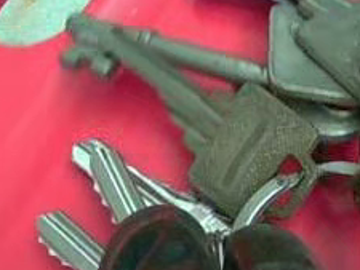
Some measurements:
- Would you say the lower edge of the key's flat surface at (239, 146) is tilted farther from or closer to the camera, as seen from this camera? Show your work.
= Normal (right, down, forward): x=-0.23, y=-0.39, z=-0.89
Result: closer
